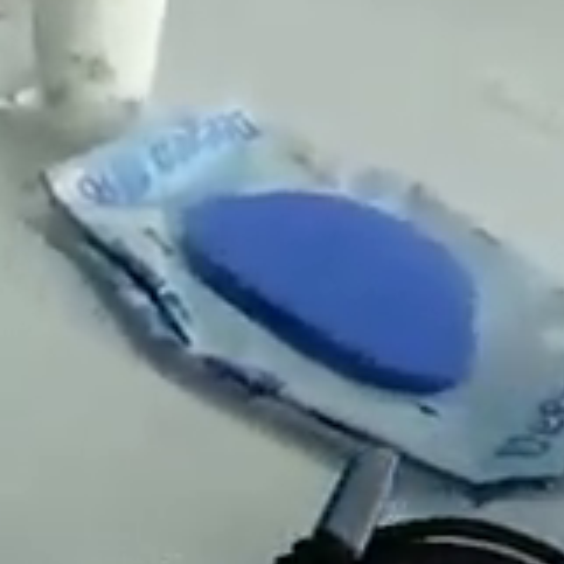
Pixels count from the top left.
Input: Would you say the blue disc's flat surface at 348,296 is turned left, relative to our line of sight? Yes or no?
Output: No
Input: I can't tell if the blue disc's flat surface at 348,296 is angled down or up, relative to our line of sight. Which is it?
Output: Up
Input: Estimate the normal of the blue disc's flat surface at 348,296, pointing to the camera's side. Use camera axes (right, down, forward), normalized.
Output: x=0.10, y=-0.78, z=-0.62
